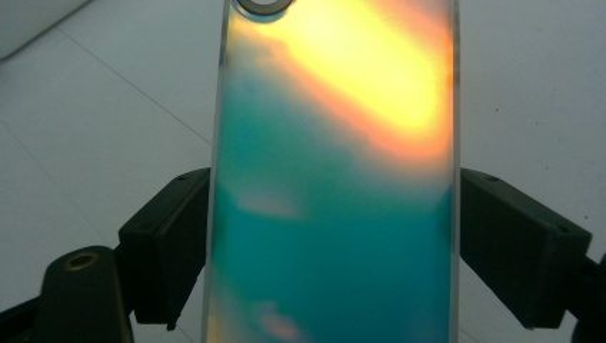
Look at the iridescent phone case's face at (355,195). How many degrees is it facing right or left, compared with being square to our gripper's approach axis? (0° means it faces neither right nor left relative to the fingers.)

3° left

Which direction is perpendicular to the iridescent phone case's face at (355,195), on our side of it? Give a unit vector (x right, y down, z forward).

x=-0.04, y=-0.10, z=-0.99

